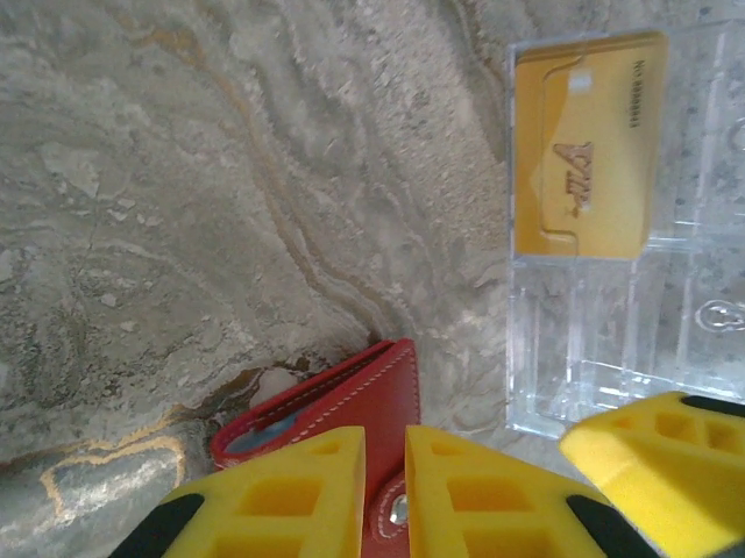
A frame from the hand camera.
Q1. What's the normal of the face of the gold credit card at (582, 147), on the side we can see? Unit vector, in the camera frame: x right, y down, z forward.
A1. (-0.47, 0.32, -0.82)

